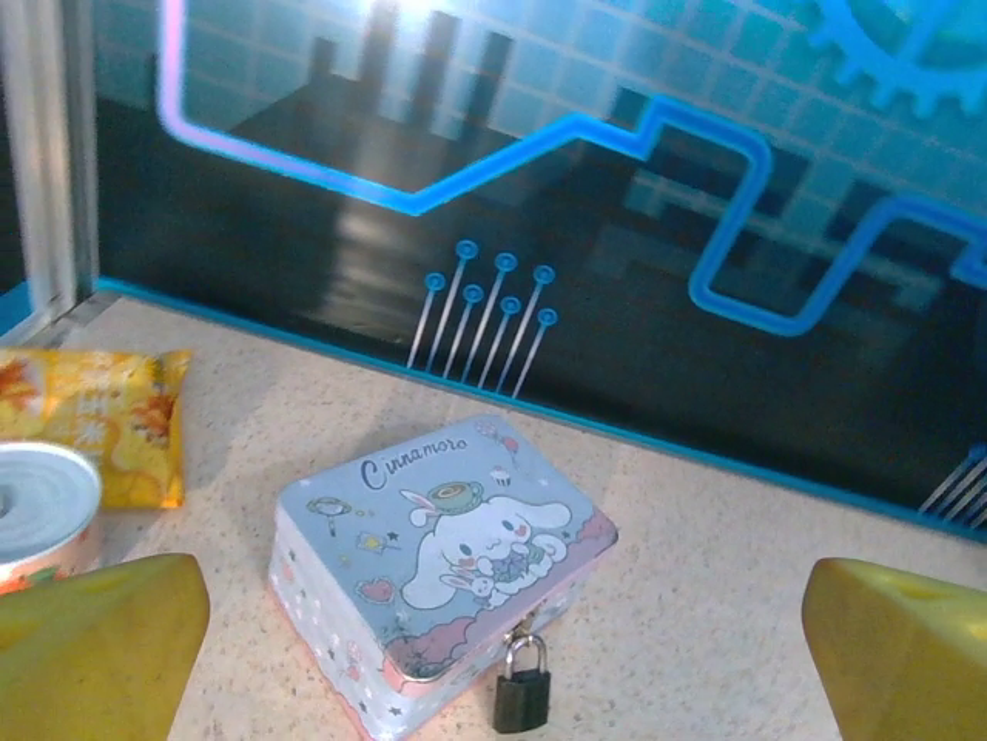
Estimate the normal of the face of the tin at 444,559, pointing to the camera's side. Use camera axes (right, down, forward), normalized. [0.32, -0.78, -0.53]
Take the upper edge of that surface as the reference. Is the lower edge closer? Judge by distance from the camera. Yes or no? yes
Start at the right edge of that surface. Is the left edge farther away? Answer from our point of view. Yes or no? no
